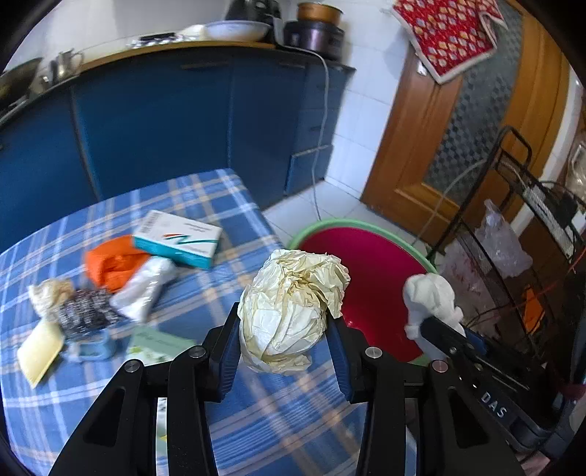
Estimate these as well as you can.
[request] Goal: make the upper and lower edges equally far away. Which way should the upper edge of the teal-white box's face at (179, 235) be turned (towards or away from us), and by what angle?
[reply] turn it towards us by 46 deg
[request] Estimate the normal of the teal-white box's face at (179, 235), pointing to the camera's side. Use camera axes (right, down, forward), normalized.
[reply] x=0.37, y=-0.71, z=-0.61
